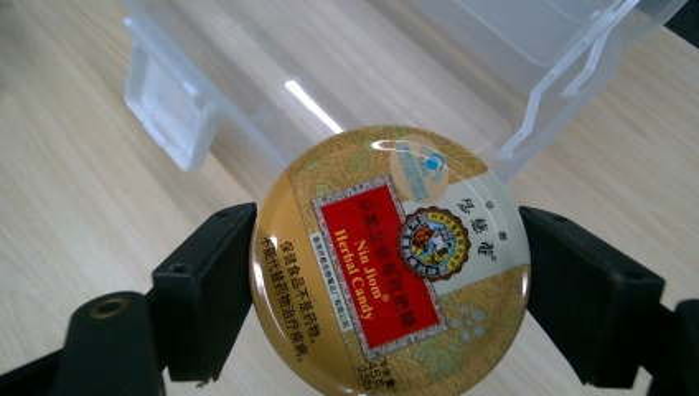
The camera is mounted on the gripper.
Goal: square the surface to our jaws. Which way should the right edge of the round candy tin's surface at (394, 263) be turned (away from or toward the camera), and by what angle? 0°
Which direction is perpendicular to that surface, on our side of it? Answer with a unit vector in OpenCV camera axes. (0.01, -0.19, -0.98)
